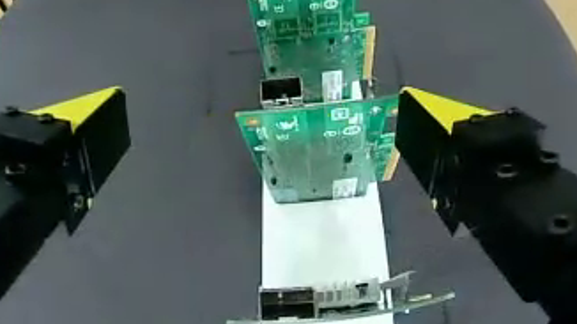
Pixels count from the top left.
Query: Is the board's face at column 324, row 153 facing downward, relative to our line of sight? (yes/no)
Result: Yes.
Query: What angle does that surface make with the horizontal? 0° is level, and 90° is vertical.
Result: 89°.
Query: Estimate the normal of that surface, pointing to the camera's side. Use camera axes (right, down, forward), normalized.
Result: x=0.04, y=0.92, z=-0.38
